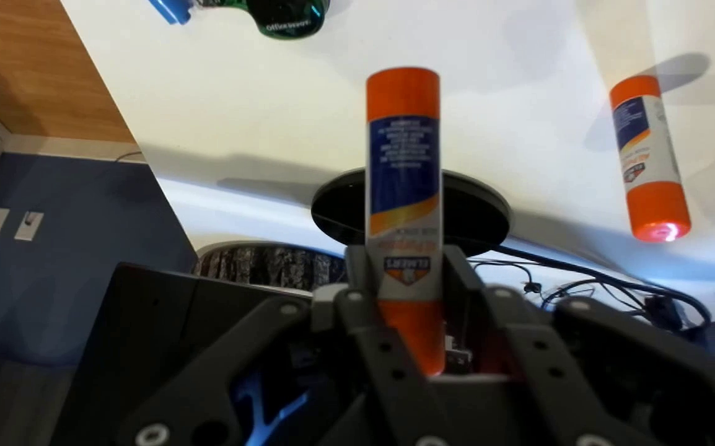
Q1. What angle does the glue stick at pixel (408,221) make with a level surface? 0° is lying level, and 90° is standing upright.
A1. 64°

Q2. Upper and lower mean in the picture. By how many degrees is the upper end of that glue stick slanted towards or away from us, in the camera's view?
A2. Away by 3°

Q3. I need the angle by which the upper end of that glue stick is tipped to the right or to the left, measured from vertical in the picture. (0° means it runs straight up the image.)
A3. Left by 3°

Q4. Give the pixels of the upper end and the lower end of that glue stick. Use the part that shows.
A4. (400,67) and (415,375)

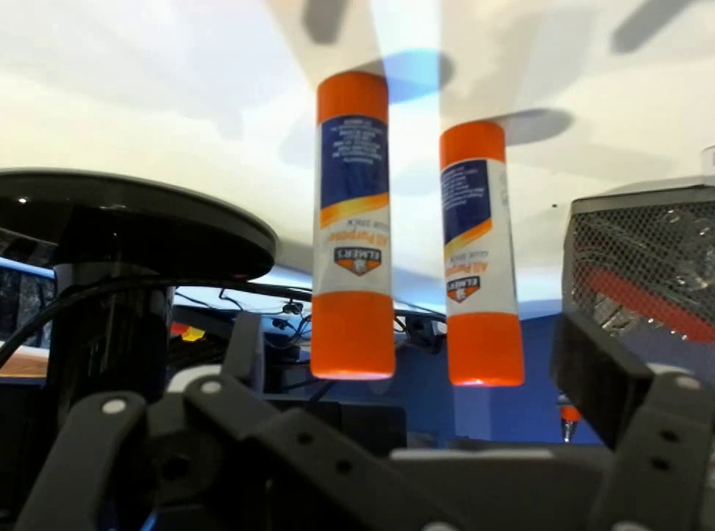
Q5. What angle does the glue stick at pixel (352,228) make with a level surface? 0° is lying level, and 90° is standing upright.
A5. 90°

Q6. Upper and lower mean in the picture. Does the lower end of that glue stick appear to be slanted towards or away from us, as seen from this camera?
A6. Towards

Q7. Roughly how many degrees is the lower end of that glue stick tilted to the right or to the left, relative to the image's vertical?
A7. 0°

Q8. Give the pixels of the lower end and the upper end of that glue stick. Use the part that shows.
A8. (353,379) and (350,71)

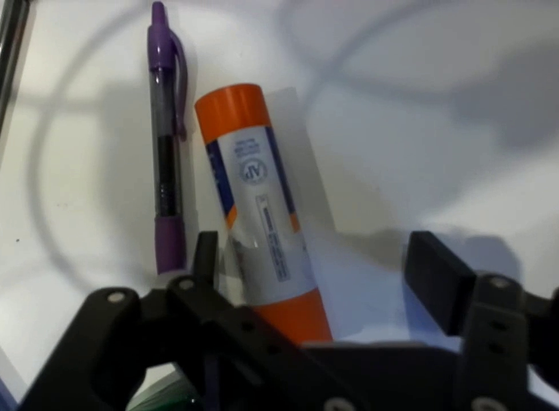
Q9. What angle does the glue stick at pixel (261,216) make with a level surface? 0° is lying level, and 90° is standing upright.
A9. 1°

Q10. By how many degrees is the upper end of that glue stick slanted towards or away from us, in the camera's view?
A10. Away by 2°

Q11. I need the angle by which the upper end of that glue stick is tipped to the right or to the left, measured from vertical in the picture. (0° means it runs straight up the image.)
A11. Left by 15°

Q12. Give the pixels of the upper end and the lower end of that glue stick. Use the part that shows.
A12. (226,86) and (297,349)

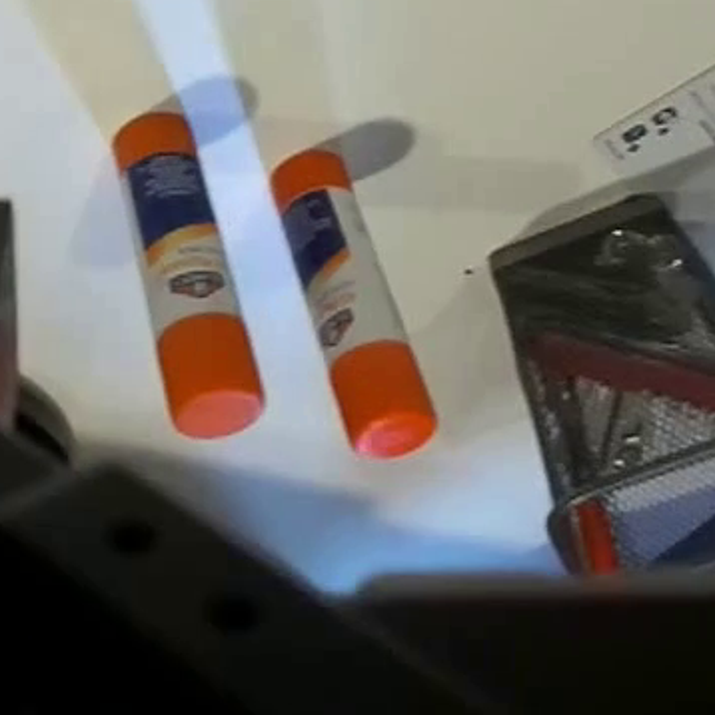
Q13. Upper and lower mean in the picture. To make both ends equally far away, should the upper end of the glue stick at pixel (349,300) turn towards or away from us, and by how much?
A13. Turn it towards us by 34°

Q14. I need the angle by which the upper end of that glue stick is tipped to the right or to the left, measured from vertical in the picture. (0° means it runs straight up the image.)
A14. Left by 17°

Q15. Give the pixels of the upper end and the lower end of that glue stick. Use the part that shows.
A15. (303,151) and (398,455)

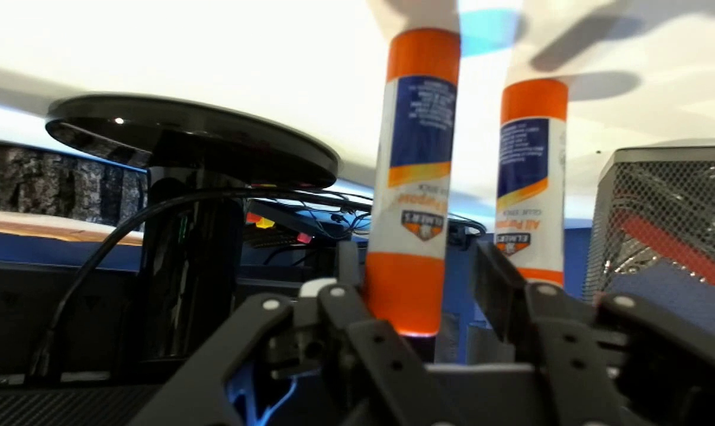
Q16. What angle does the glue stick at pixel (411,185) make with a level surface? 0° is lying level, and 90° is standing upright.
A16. 89°

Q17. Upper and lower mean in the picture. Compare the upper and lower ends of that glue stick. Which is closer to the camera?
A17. Lower

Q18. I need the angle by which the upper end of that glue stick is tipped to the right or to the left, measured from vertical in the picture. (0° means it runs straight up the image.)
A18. Right by 5°

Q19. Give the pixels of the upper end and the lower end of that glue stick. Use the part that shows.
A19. (424,28) and (398,334)

